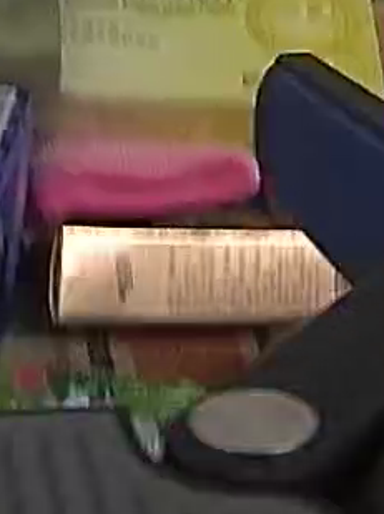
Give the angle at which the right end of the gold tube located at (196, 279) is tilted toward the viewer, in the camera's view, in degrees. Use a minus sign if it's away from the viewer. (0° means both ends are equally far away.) -20
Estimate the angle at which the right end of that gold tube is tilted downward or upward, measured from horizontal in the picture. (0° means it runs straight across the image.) upward by 1°
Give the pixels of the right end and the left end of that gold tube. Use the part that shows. (345, 274) and (46, 280)
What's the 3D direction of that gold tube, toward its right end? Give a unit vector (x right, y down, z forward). (0.94, 0.01, 0.34)
